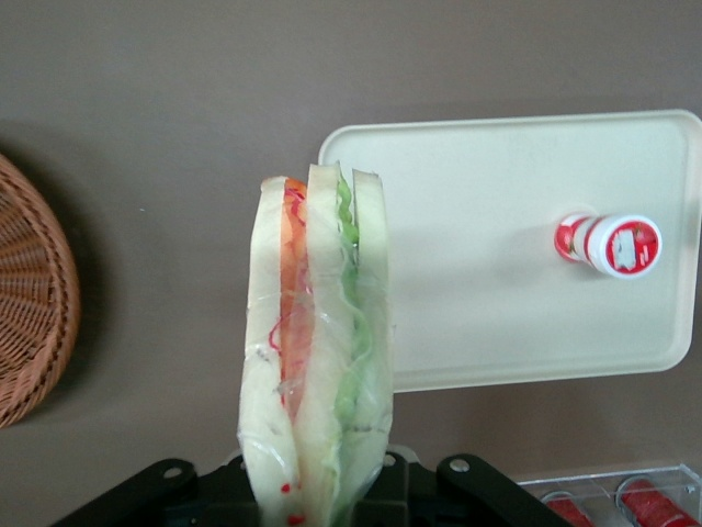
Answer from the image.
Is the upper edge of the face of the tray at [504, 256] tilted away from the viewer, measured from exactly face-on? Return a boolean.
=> false
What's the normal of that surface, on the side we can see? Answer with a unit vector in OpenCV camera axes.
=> (0.05, 0.16, -0.99)
